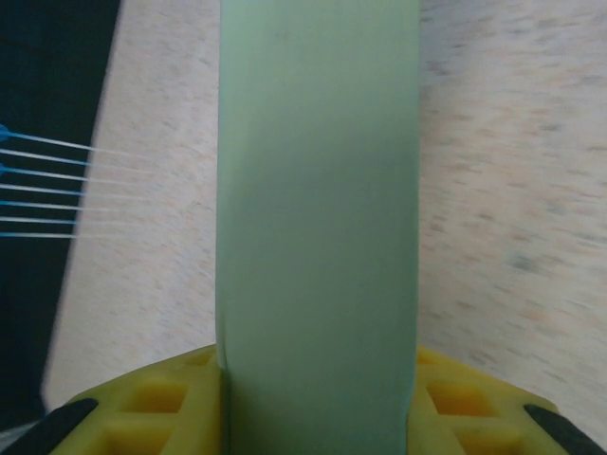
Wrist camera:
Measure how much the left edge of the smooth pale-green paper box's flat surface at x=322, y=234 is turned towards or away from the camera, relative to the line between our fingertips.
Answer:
5° away
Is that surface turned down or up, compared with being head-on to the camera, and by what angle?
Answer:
1° down
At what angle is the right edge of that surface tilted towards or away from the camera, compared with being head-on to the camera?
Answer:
4° towards
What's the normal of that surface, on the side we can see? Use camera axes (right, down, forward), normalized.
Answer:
x=-0.11, y=0.00, z=-0.99
